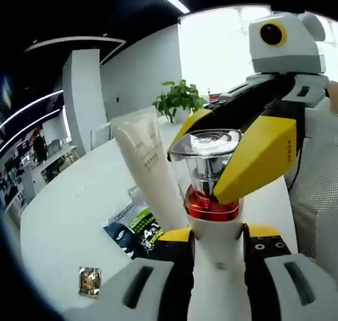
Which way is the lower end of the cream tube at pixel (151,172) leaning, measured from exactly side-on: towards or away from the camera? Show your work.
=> Ends: lower (178,230); upper (132,111)
Axis, upper to lower (right, down, forward): [0.28, 0.89, 0.35]
Result: Away from the camera
